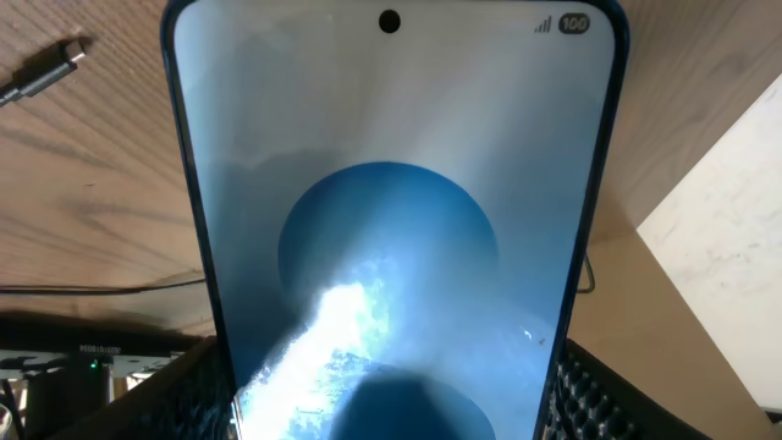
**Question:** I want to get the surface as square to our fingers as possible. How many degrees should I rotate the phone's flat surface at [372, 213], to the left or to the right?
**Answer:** Turn it 3 degrees to the right.

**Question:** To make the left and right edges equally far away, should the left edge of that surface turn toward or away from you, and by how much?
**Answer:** Turn it 6 degrees toward me.

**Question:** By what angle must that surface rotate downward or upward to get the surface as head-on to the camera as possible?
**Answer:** Turn it 21 degrees upward.

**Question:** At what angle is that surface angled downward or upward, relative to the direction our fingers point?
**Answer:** 4 degrees upward.

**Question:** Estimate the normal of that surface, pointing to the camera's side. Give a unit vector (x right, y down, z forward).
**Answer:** x=-0.06, y=0.38, z=-0.92

